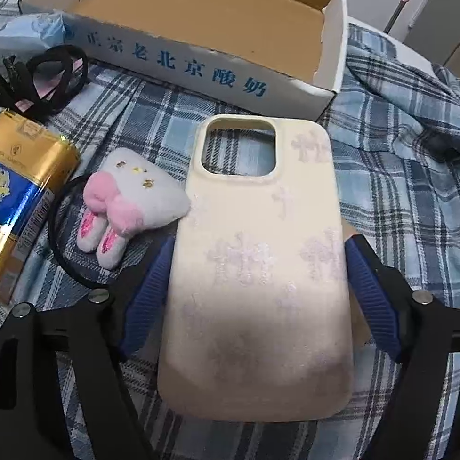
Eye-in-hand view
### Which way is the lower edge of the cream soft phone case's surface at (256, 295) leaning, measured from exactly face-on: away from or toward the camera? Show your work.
Normal (right, down, forward): x=-0.02, y=-0.42, z=-0.91
Result: Toward

